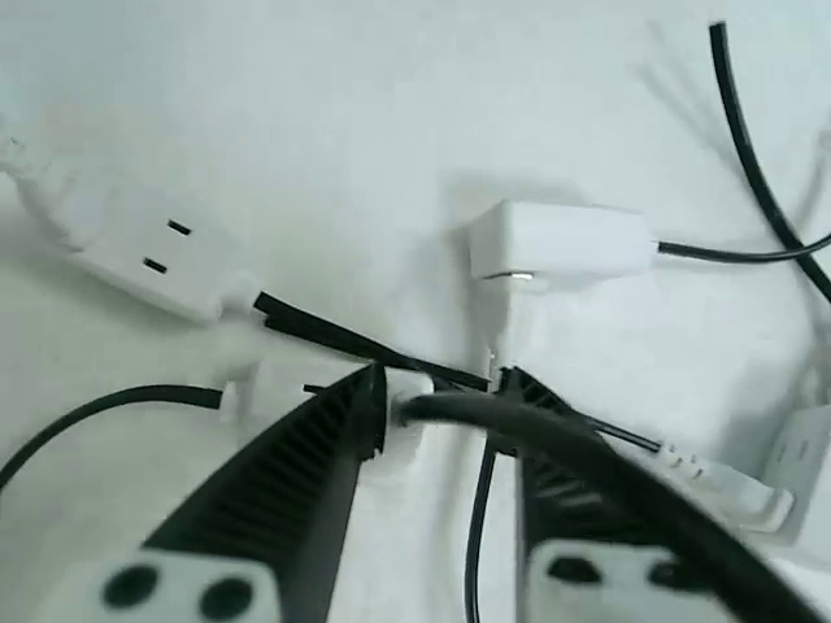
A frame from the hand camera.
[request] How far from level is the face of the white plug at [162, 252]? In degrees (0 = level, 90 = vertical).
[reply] 8 degrees
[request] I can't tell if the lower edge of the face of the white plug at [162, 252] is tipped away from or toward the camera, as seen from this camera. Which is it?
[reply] toward
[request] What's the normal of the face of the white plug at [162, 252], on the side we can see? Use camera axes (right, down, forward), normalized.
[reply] x=0.30, y=-0.22, z=-0.93
